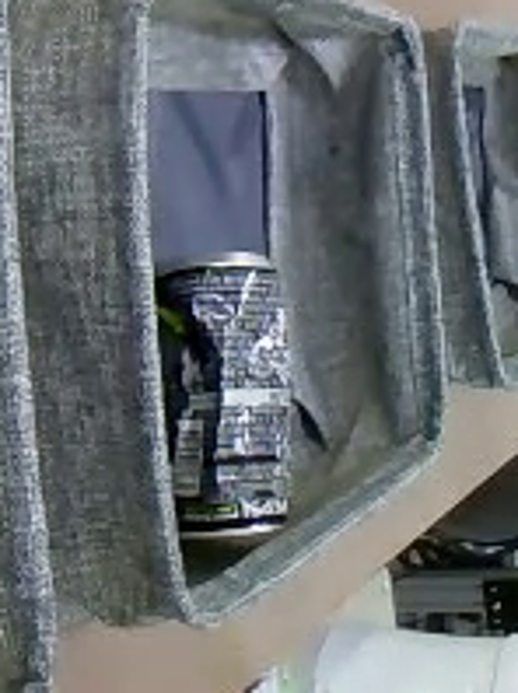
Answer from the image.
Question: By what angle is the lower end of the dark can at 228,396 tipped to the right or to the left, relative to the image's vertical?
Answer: 1° right

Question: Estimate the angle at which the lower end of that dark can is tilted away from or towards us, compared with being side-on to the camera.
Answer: 4° towards

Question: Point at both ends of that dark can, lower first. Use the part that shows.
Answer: 232,538 and 227,253

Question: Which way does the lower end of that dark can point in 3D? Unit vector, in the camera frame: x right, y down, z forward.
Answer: x=0.02, y=0.99, z=-0.10

